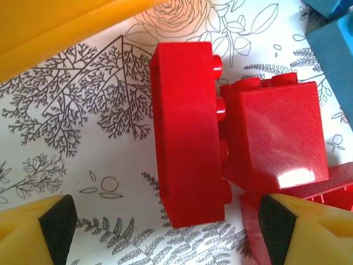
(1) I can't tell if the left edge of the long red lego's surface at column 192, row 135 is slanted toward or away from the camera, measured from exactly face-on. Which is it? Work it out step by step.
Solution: Normal (right, down, forward): (0.19, 0.06, -0.98)
Result: toward
